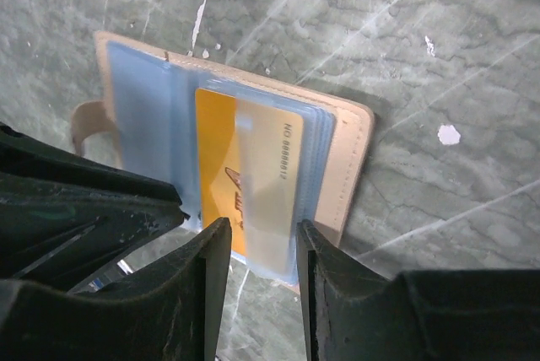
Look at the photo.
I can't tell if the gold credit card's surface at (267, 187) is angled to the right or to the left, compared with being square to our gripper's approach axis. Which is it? Left
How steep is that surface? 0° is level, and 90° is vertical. 3°
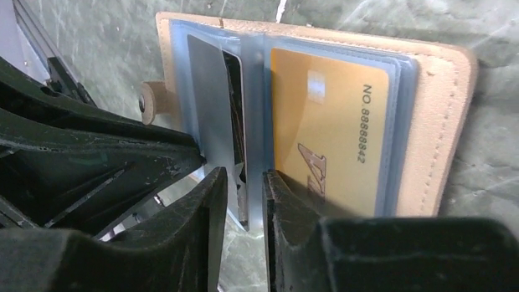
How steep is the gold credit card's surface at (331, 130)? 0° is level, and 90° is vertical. 4°
